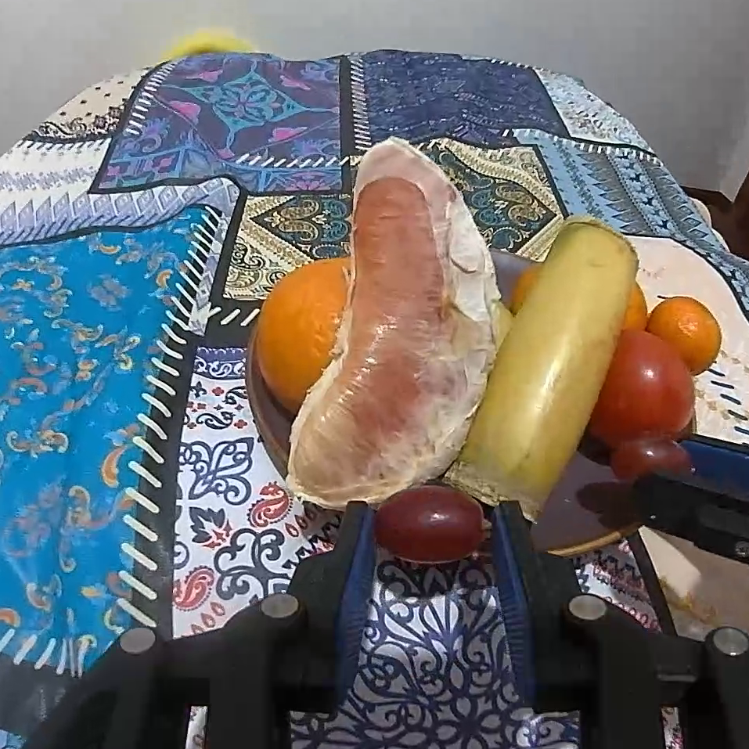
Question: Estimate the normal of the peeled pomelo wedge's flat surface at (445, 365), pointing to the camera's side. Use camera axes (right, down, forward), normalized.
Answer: [0.11, 0.08, -0.99]

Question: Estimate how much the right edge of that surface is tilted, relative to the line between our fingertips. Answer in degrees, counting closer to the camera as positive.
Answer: -13

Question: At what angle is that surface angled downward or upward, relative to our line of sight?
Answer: Downward by 4°

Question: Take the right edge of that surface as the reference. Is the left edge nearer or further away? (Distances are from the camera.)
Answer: Nearer

